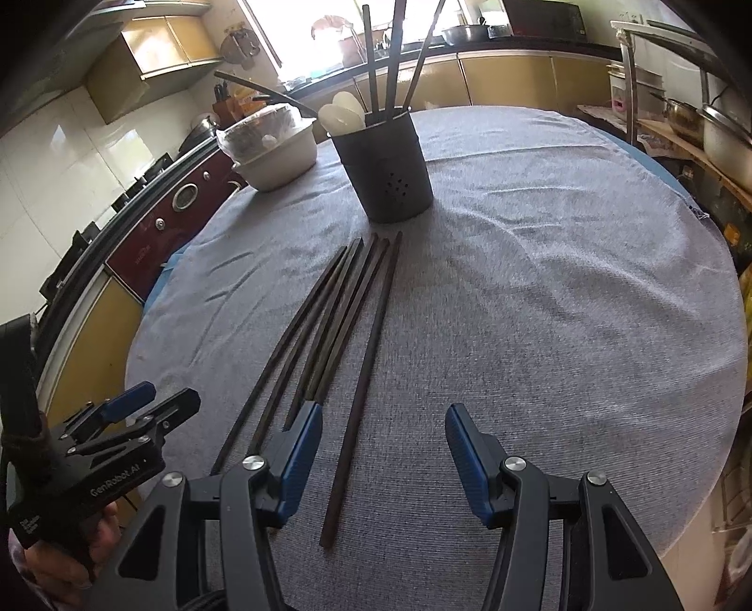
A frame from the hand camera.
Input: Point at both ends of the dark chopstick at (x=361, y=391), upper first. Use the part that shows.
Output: (x=400, y=231) and (x=325, y=548)
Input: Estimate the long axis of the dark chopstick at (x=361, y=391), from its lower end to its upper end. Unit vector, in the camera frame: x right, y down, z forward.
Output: [0.20, -0.78, 0.59]
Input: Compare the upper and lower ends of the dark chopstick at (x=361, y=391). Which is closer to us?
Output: lower
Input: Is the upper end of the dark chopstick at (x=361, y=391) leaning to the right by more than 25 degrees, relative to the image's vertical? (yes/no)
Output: no
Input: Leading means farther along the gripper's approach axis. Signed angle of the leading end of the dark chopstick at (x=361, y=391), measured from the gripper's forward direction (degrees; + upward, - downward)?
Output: 43
